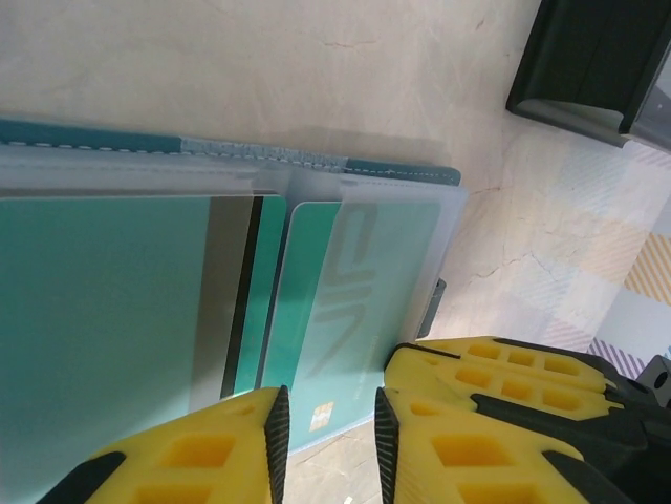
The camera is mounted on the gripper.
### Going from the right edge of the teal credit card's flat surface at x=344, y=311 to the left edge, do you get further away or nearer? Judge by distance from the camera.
Nearer

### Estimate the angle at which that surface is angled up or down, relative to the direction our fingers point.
6 degrees down

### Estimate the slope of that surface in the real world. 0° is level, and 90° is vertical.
4 degrees

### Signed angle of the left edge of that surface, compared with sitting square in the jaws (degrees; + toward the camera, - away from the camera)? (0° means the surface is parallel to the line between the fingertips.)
37

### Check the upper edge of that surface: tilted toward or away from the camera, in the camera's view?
Toward

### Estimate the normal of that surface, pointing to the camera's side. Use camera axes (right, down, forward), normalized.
[0.61, 0.41, -0.67]

